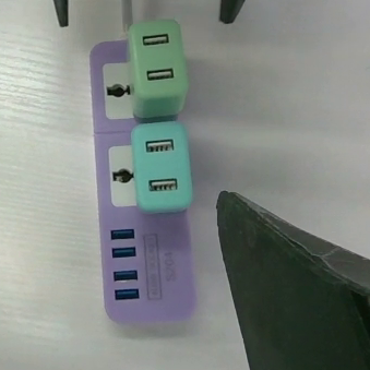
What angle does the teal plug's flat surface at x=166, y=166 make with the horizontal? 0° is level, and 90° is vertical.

5°

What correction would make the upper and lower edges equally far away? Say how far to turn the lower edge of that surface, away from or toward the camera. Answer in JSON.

{"turn": "away", "degrees": 6}

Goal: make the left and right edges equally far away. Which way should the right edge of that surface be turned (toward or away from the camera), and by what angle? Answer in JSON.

{"turn": "toward", "degrees": 4}

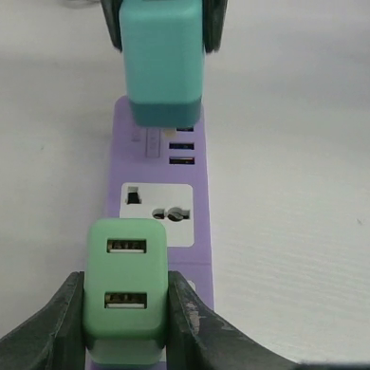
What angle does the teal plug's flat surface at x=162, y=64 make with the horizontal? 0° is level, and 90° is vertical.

80°

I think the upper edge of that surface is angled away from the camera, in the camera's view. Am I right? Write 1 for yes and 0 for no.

0

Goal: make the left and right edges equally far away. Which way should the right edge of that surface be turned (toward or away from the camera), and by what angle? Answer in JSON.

{"turn": "away", "degrees": 7}

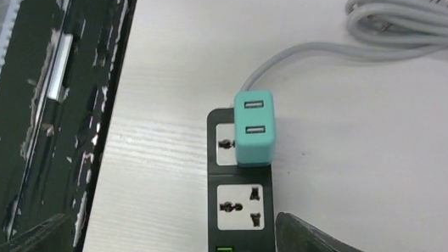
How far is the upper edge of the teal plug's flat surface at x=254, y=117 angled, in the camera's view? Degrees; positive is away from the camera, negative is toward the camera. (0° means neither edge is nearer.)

25

